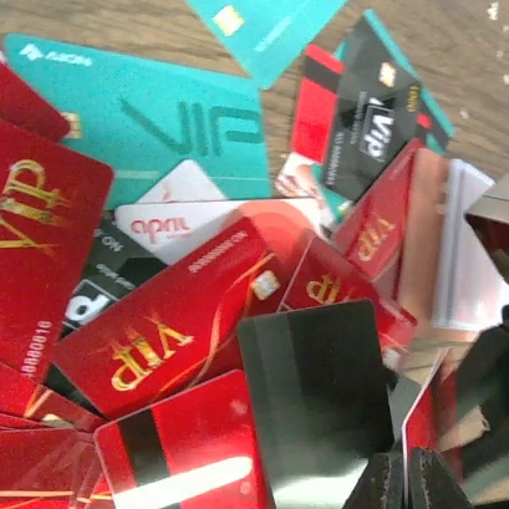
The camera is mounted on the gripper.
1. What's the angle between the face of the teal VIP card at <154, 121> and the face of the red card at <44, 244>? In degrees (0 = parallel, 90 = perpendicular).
2 deg.
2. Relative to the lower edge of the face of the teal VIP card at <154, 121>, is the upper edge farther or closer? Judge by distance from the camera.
Farther.
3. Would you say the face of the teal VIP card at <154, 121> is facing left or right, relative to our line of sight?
Right.
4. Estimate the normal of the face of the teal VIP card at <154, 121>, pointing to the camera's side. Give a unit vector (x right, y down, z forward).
(0.48, -0.09, -0.87)
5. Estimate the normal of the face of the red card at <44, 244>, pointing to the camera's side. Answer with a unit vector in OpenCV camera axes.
(0.46, -0.07, -0.89)
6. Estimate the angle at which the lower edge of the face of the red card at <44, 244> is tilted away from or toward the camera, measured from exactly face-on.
5 deg toward.
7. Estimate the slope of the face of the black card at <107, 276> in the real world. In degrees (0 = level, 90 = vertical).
6 deg.
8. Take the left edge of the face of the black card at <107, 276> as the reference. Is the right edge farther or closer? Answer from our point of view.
Farther.
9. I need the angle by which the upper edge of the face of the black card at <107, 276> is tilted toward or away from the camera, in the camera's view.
4 deg away.
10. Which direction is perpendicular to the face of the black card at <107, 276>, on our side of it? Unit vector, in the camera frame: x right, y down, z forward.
(0.51, -0.10, -0.85)
